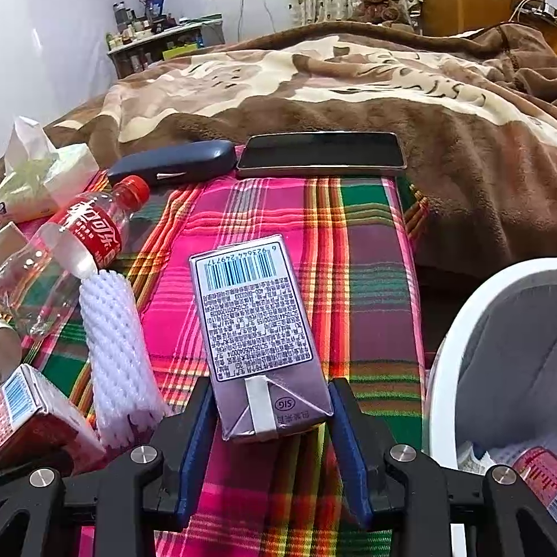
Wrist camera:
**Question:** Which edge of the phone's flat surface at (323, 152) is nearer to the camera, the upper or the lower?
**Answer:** lower

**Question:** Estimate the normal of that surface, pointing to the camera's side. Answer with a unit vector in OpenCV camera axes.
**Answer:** [-0.14, -0.63, -0.76]

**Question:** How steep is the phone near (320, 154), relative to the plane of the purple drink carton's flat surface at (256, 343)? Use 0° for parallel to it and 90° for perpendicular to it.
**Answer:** 9°

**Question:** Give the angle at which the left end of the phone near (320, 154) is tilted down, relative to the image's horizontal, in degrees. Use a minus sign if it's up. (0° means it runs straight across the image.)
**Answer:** 0

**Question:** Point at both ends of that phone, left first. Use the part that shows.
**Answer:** (233, 157) and (405, 158)

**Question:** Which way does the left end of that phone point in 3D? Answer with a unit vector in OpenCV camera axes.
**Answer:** [-0.98, -0.05, 0.22]

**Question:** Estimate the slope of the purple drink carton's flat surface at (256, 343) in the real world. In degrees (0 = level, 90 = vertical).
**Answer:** 19°

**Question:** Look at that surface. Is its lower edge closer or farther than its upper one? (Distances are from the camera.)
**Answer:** closer

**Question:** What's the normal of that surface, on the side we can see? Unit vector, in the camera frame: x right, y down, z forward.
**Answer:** [-0.02, -0.46, -0.89]

